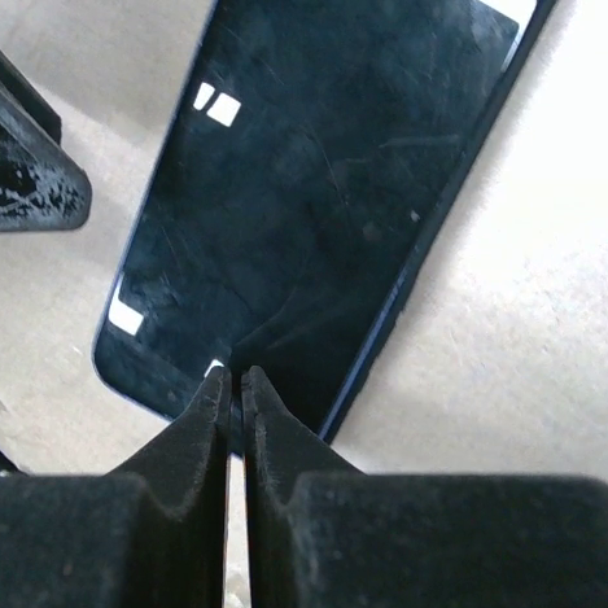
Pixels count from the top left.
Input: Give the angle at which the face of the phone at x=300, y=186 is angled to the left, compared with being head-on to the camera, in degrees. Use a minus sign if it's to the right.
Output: 13
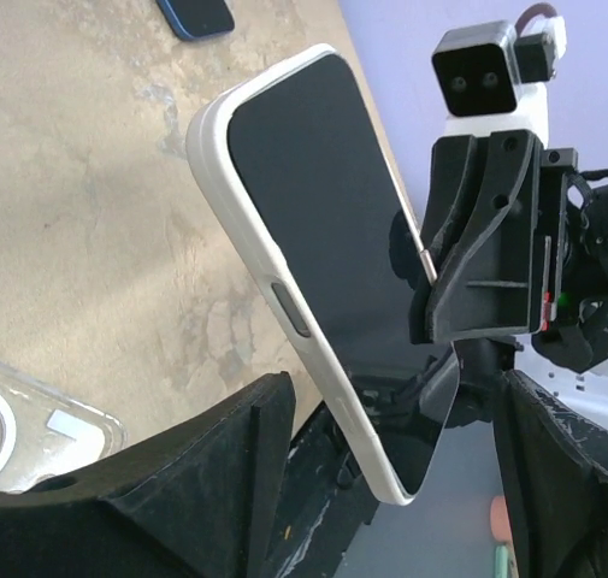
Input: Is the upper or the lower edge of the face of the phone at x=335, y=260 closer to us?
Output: Lower
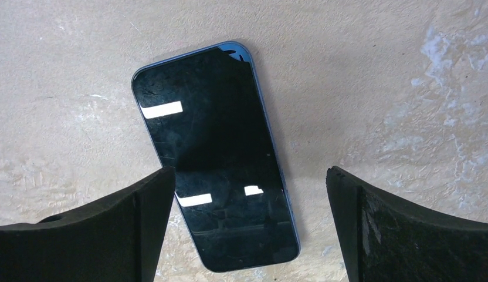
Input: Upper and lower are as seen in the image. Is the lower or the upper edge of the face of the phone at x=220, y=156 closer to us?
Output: Upper
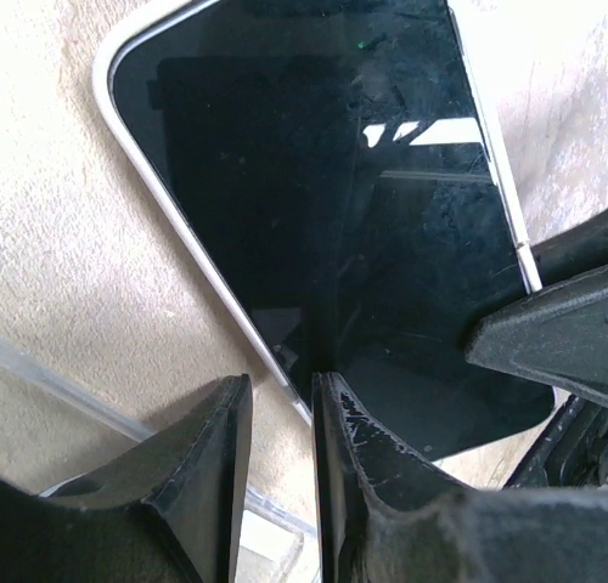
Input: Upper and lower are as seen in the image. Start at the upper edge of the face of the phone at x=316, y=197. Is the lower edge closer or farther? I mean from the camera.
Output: Farther
